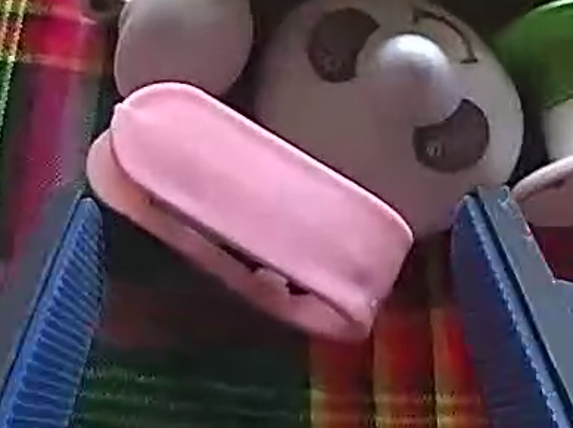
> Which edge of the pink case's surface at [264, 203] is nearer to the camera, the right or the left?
left
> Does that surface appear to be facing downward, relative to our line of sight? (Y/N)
N
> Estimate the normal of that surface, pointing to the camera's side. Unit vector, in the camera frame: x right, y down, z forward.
(0.25, -0.19, -0.95)
